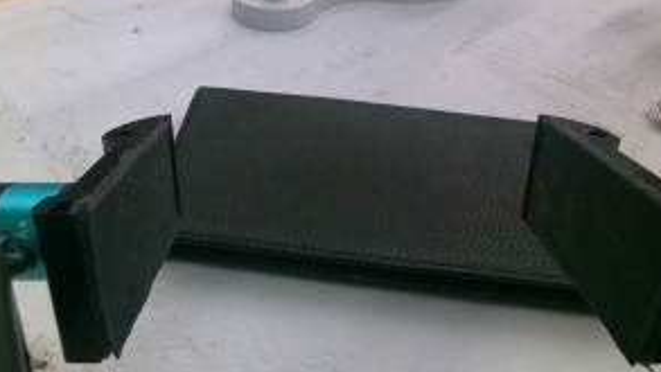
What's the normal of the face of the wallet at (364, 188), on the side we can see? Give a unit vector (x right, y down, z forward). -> [0.08, -0.69, -0.72]
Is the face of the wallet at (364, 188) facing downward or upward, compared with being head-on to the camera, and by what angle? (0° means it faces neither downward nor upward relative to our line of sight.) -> Upward by 44°
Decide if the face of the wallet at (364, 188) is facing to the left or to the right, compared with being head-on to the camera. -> To the right
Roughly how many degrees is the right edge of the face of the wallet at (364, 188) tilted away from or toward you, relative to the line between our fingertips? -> Away from me by 3°
